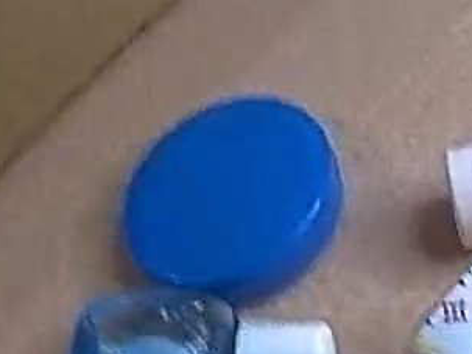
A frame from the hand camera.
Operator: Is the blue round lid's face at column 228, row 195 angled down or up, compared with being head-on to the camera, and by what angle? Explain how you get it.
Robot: Normal (right, down, forward): [-0.34, -0.57, -0.75]
Result: up by 36°
